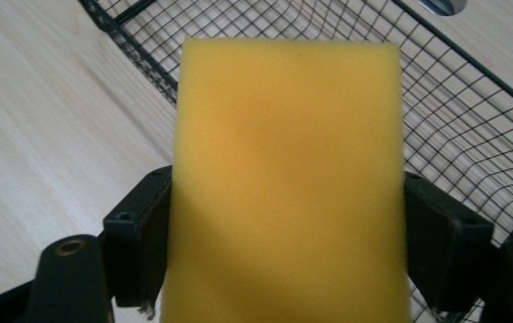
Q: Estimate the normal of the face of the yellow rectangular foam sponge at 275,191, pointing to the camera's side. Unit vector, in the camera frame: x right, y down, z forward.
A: [0.03, -0.12, -0.99]
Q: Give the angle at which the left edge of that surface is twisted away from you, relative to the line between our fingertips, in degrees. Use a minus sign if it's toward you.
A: 0
